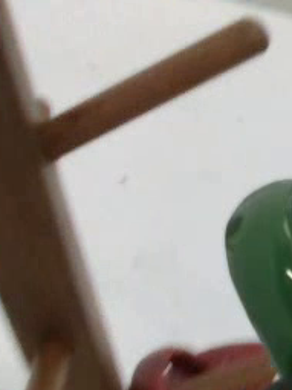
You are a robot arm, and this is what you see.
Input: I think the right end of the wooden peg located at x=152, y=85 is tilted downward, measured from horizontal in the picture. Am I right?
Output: no
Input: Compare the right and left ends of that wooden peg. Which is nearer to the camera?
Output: the right end
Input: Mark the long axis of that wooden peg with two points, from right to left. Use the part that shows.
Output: x=263, y=28 and x=37, y=145
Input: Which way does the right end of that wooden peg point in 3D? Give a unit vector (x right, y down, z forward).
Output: [0.83, -0.45, -0.34]
